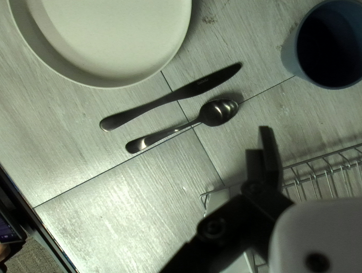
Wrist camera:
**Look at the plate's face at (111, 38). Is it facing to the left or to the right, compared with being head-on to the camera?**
to the left

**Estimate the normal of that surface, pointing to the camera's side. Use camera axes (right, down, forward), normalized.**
(-0.18, 0.21, -0.96)

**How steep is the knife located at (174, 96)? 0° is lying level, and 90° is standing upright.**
1 degree

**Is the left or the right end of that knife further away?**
the left end

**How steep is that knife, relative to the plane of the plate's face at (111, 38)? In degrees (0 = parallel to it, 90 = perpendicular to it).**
1 degree

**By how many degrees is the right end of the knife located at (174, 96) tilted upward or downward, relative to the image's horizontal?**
upward by 22 degrees

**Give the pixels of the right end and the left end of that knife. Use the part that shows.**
(243, 68) and (100, 127)

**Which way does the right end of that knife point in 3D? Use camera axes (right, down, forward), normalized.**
(0.89, -0.36, -0.26)

